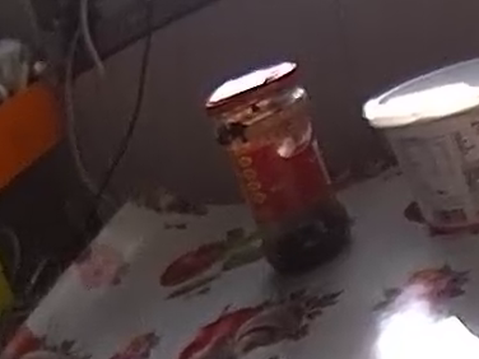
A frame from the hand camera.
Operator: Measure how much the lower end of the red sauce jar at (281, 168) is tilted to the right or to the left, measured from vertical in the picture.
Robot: to the right by 20°
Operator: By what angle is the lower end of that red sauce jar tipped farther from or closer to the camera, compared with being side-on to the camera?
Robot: farther from the camera by 14°
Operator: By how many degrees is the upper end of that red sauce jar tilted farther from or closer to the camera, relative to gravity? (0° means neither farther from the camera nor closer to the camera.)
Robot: 0°
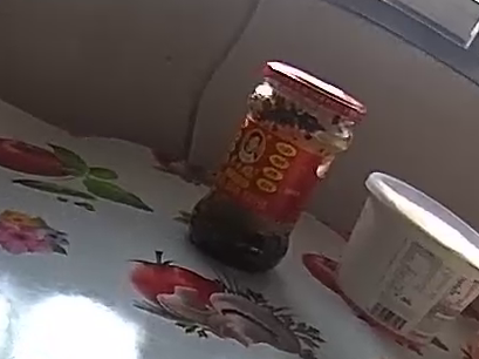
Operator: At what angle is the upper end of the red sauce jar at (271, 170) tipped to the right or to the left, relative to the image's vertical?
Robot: to the right by 27°
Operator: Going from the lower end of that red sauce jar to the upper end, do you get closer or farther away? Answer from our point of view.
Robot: closer
